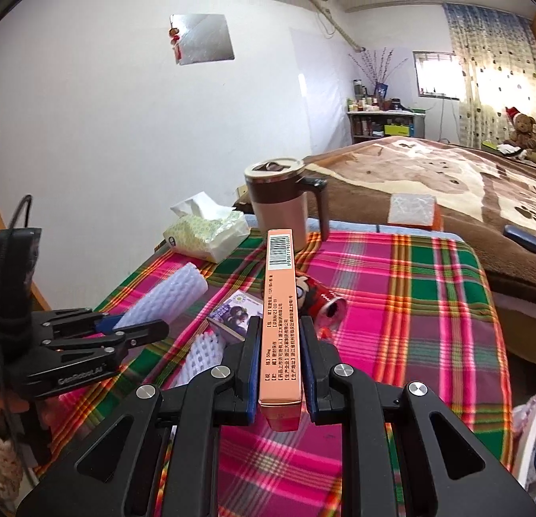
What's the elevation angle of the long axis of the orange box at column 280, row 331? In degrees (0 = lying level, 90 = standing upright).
6°

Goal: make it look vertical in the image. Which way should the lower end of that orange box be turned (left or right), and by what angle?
Turn it right by 1°

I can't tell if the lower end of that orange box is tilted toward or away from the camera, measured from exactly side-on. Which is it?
Toward the camera

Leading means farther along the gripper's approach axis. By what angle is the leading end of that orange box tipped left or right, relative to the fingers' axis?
Right by 1°

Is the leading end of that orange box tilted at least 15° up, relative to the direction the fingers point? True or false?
True

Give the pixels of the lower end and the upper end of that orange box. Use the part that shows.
column 279, row 431 and column 281, row 229

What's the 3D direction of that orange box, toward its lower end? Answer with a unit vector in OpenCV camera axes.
[-0.04, 0.64, -0.76]

